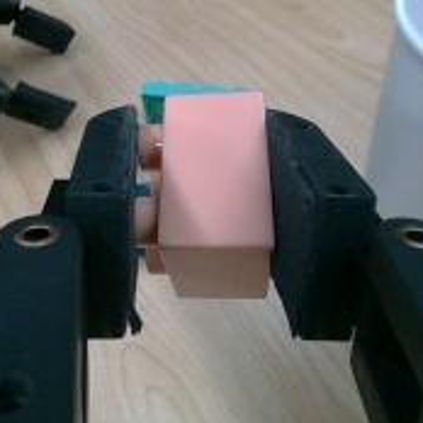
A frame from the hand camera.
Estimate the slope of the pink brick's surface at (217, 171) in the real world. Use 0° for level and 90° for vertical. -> 11 degrees
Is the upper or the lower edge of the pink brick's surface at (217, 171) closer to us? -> the lower edge
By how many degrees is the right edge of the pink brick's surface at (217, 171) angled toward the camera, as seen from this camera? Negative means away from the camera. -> 0
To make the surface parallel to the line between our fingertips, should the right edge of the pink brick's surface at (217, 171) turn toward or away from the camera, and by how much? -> turn it 6 degrees away from the camera
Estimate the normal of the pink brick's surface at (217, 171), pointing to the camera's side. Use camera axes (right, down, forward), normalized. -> x=-0.01, y=-0.38, z=-0.93
